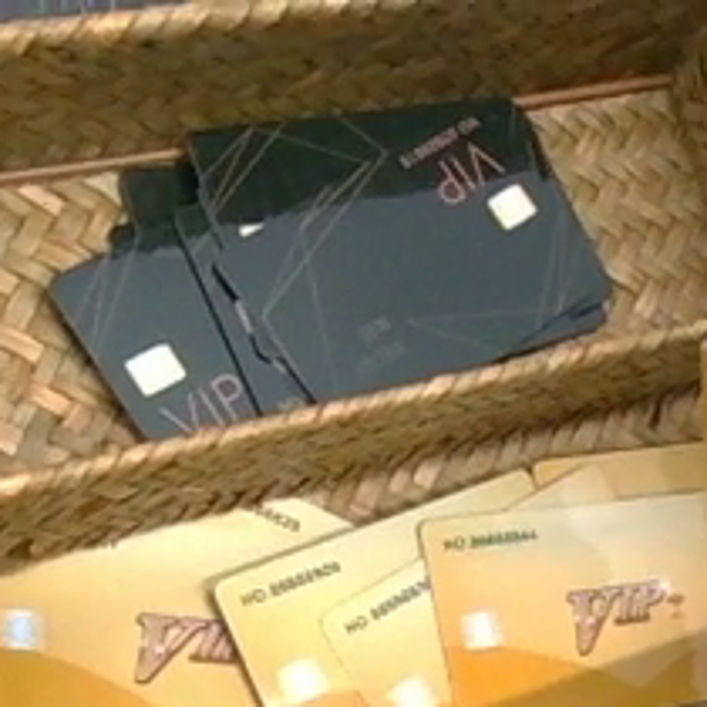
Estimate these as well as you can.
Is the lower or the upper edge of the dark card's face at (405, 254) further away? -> Upper
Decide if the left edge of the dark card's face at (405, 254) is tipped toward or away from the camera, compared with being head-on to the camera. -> Toward
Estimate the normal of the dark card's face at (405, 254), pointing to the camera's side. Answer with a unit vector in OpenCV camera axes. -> (0.29, -0.38, -0.88)
